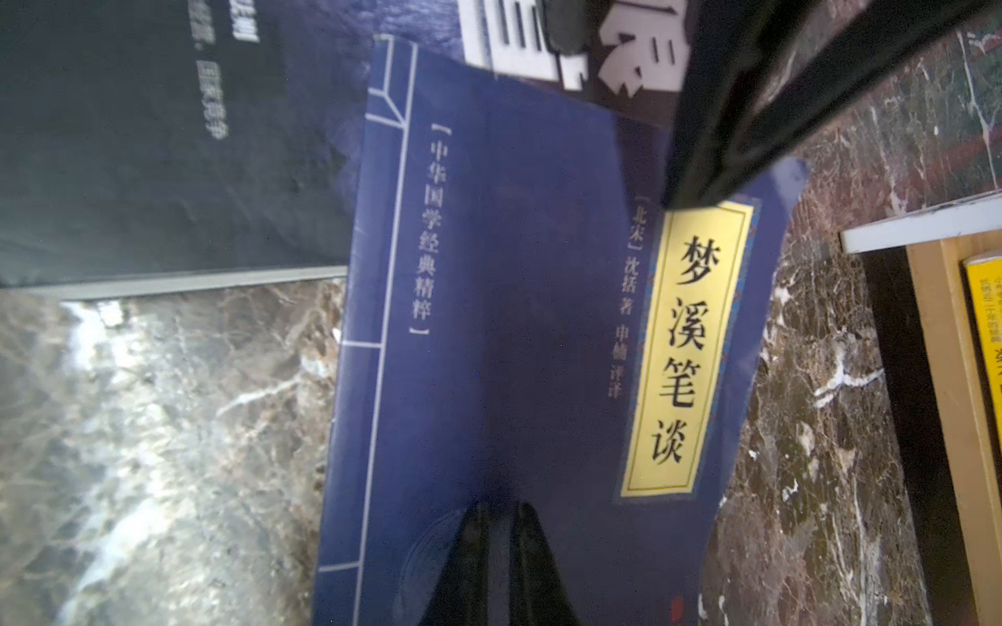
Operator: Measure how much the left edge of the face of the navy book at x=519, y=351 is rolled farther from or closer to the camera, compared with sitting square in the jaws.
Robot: Closer by 18°
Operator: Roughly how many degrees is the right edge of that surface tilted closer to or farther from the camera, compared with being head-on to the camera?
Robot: Farther by 22°
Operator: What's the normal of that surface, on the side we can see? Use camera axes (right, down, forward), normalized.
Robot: (0.33, 0.04, -0.94)
